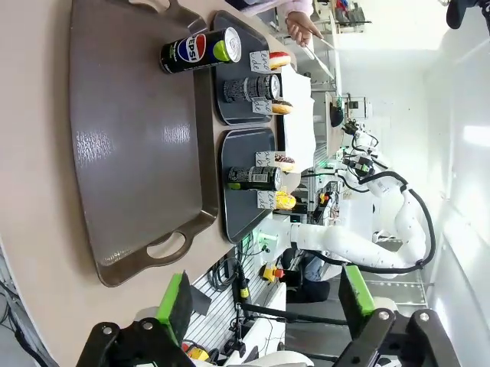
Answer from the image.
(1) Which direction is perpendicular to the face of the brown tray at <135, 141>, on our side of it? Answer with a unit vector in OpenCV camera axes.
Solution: (0.90, 0.05, -0.43)
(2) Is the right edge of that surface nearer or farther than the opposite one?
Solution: Farther.
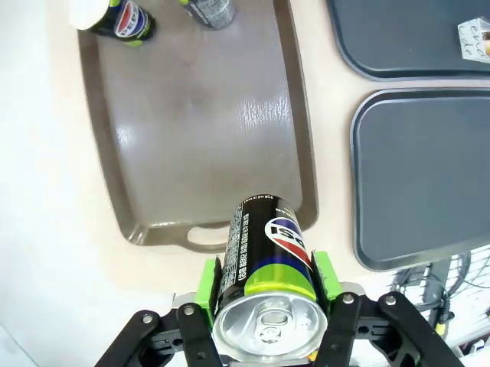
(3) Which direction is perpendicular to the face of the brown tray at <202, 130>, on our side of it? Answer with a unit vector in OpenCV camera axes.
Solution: (-0.11, 0.31, -0.94)
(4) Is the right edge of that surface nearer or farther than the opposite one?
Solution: Nearer.
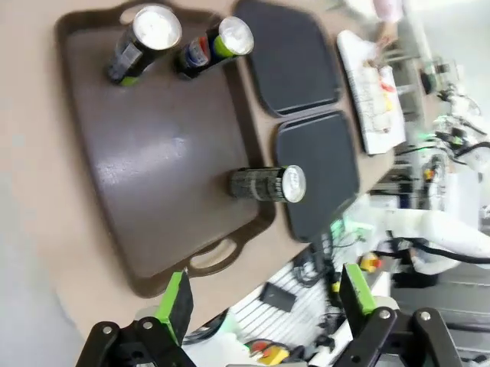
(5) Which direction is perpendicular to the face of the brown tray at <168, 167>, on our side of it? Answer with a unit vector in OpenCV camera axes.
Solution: (0.66, 0.00, -0.75)
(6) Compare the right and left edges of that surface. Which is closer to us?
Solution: Left.
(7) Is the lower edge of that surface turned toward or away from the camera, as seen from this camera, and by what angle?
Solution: 3 degrees toward.
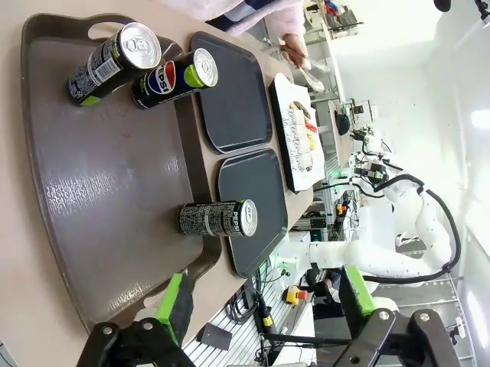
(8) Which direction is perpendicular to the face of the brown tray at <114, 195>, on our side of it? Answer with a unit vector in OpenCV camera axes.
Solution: (0.87, -0.09, -0.48)
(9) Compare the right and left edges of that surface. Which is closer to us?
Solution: Left.
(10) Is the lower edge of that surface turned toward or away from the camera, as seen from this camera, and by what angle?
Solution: 5 degrees toward.
